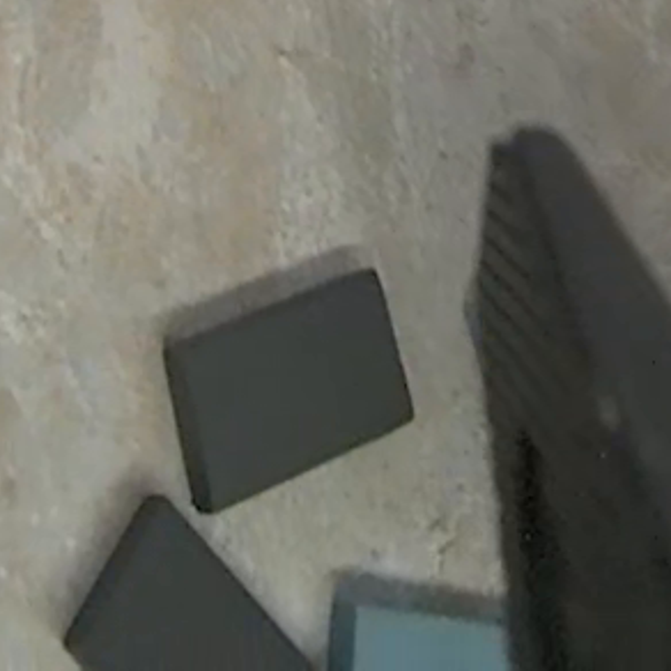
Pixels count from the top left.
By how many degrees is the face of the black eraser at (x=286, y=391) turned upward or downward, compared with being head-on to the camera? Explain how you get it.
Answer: Normal (right, down, forward): [0.50, -0.06, -0.87]
Result: 2 degrees up.
